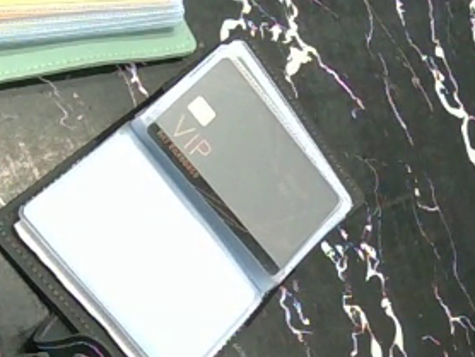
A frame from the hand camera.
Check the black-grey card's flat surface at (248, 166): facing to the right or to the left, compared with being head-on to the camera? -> to the right
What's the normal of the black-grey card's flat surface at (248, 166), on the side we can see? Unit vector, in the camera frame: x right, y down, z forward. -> [0.47, -0.18, -0.87]
